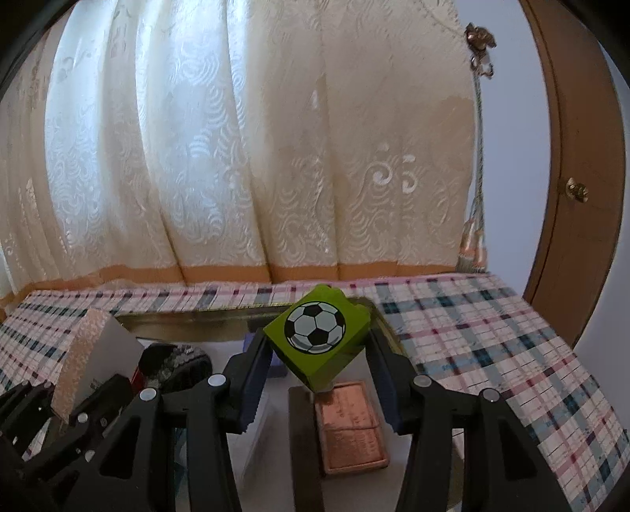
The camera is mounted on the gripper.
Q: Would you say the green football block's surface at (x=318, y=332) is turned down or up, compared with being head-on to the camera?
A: up
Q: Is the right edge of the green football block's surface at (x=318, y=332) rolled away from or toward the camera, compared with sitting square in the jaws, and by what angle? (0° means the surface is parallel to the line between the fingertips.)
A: 3 deg toward
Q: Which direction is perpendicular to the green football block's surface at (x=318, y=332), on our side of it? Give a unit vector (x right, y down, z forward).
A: x=-0.06, y=-0.71, z=-0.70
